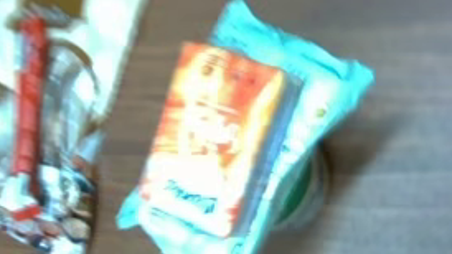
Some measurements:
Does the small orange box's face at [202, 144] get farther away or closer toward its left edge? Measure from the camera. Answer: Farther away
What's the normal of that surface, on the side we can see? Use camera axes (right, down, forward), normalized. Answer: x=-0.39, y=-0.12, z=-0.91
